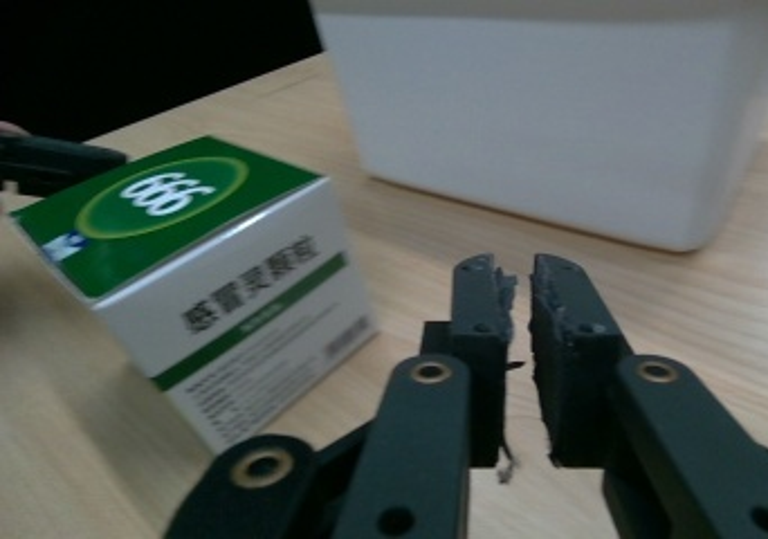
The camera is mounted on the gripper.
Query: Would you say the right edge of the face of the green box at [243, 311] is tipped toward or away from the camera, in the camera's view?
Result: away
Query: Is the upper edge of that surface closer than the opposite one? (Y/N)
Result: Y
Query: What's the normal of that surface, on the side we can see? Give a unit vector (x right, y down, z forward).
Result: x=0.68, y=0.36, z=-0.64
